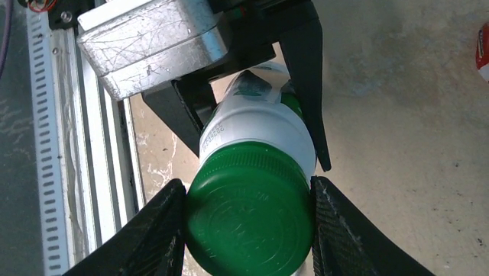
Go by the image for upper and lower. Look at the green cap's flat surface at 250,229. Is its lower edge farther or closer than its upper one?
farther
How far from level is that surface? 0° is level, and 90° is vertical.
22°
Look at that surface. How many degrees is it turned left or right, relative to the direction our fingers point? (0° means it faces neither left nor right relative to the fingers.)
left by 2°
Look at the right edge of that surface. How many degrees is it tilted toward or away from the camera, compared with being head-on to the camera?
toward the camera by 2°
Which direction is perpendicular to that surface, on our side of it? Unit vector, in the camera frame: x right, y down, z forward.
x=-0.05, y=0.30, z=-0.95
